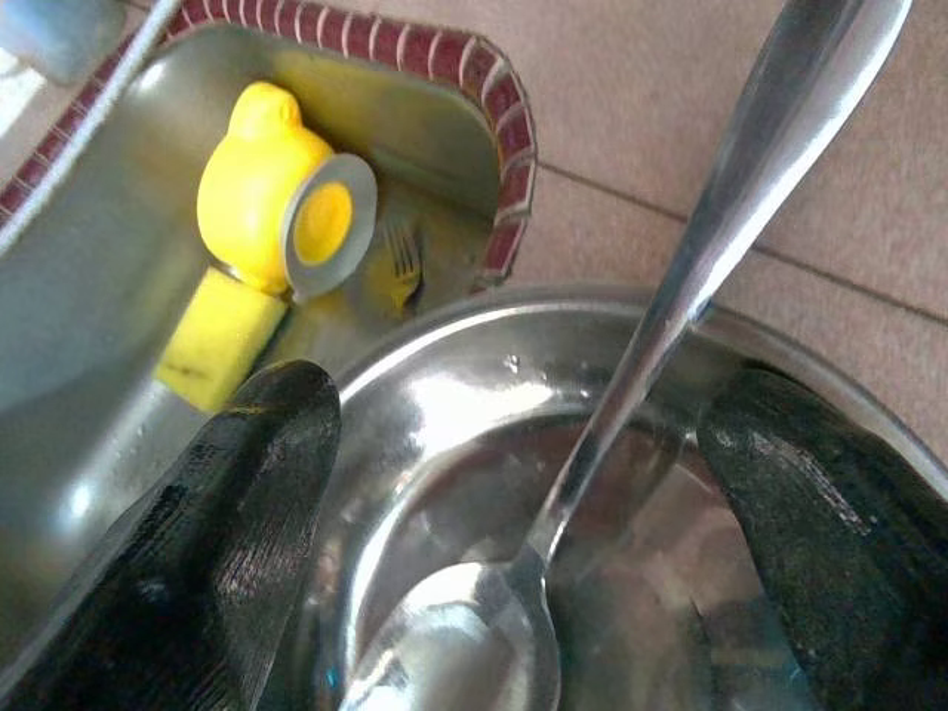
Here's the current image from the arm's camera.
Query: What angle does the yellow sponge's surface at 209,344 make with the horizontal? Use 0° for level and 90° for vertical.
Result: 13 degrees.
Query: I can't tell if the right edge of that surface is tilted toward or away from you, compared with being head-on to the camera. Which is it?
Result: Toward.
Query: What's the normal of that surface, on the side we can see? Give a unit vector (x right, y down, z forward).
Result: x=-0.34, y=-0.19, z=-0.92
